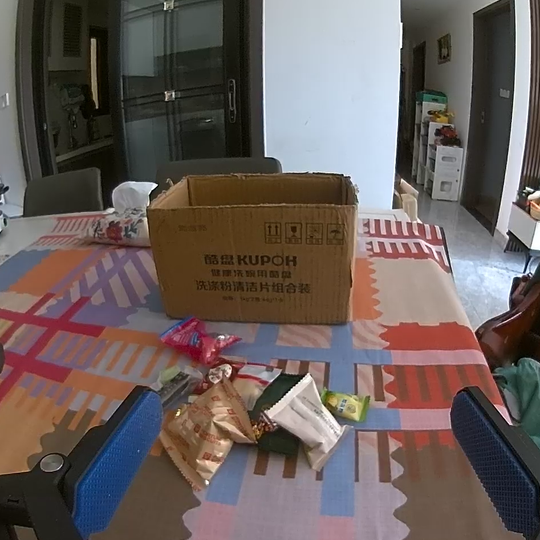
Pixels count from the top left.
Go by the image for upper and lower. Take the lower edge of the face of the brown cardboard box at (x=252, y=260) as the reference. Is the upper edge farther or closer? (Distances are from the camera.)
closer
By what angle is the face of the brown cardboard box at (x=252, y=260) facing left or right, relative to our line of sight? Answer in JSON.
{"direction": "left", "degrees": 12}
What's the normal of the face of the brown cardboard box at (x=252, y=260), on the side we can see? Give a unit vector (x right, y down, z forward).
x=-0.13, y=0.49, z=-0.86
